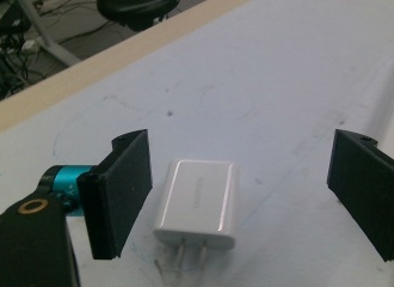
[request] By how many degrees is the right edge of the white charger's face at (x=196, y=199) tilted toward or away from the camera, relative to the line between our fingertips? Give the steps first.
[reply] Normal (right, down, forward): (-0.09, -0.61, -0.79)
Line between the fingertips: (1.00, 0.00, -0.08)
Result: 2 degrees toward the camera
